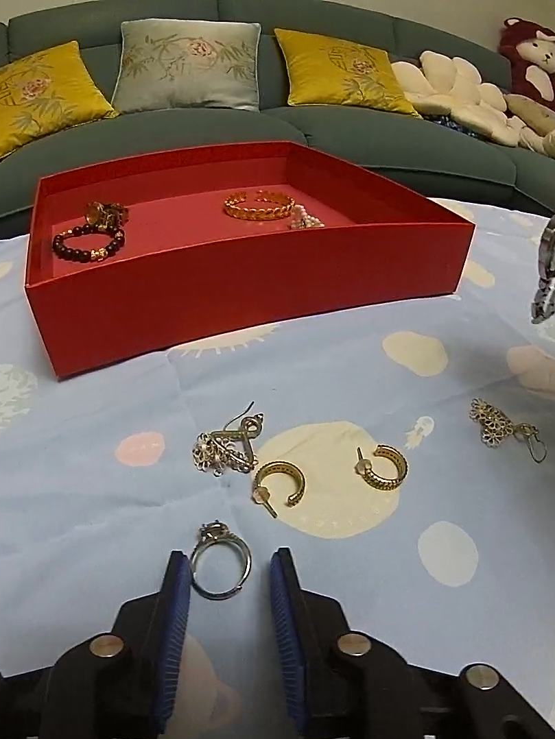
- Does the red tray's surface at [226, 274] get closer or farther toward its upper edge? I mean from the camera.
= closer
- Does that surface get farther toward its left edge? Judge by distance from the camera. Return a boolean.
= false
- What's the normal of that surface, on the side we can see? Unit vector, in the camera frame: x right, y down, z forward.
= [0.43, 0.62, -0.66]
